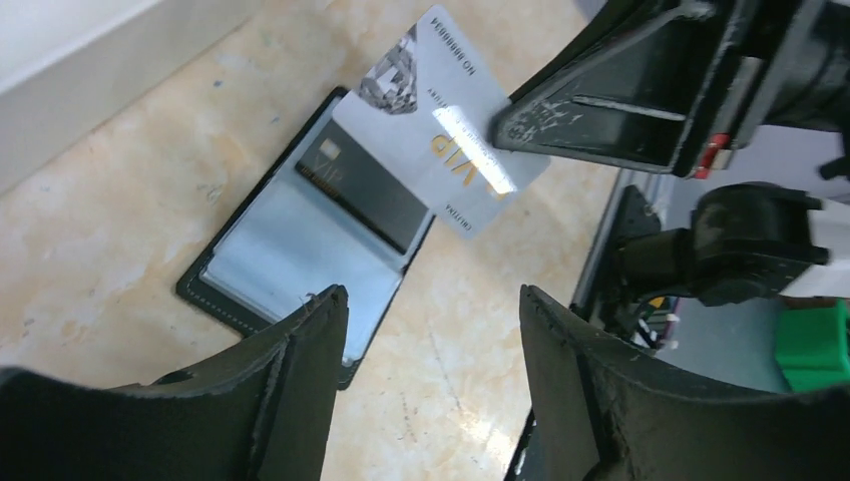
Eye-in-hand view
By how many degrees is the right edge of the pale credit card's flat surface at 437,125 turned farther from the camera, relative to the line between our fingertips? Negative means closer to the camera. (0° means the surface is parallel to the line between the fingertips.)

19

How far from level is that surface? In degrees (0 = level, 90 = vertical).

42 deg

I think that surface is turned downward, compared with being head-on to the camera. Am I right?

yes

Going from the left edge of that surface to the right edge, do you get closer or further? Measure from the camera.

further

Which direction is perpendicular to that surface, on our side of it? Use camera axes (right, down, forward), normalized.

[0.31, 0.47, -0.83]

